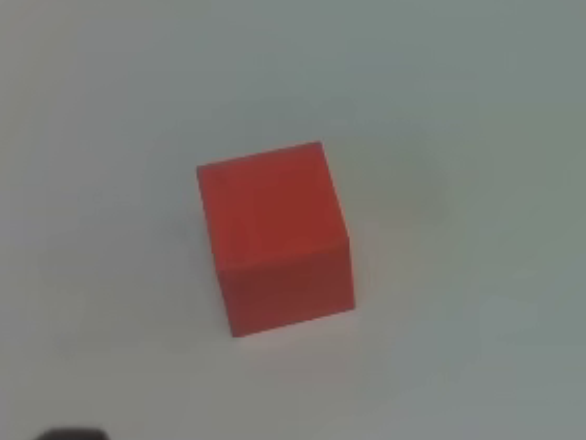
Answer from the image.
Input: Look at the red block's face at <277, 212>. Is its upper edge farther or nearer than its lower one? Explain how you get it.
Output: Normal (right, down, forward): [-0.09, -0.55, -0.83]
Result: Farther.
